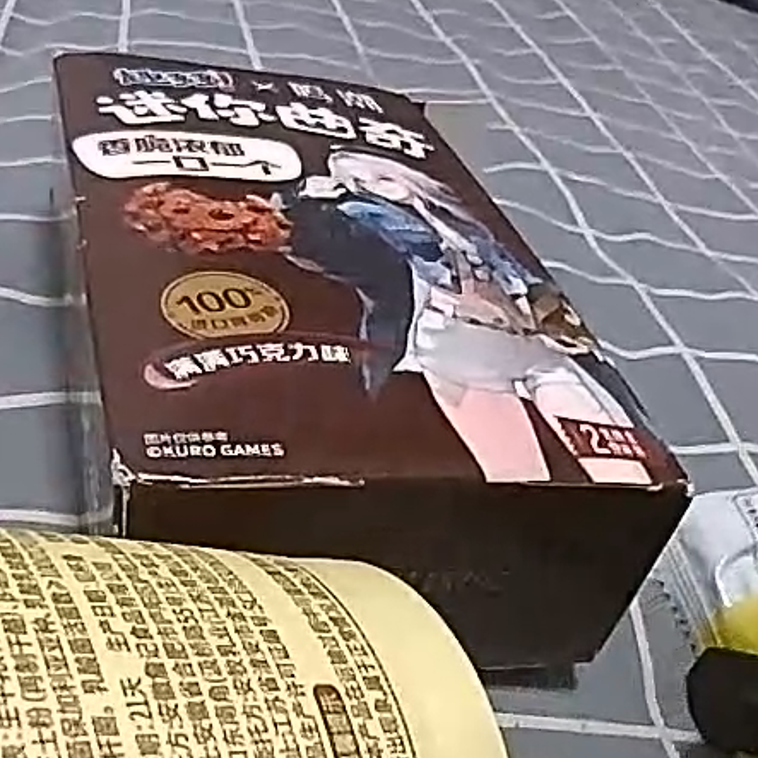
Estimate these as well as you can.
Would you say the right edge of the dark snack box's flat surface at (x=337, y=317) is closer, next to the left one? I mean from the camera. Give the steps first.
Normal (right, down, forward): (0.25, -0.78, -0.58)
Result: No
